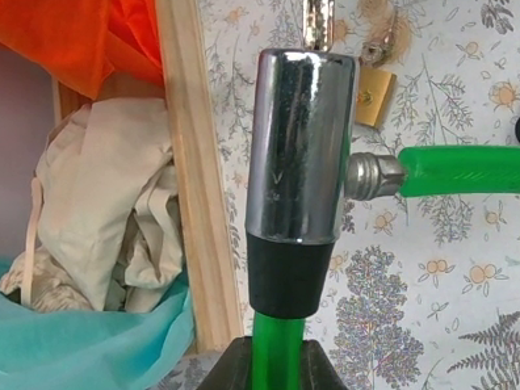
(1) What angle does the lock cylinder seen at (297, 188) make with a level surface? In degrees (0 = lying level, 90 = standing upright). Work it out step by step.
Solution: Ends: upper (312, 50); lower (282, 318)
Axis, lower to upper (right, down, forward): (0.09, -0.98, -0.20)
Up: (-0.67, -0.14, -0.73)
Result: 13 degrees
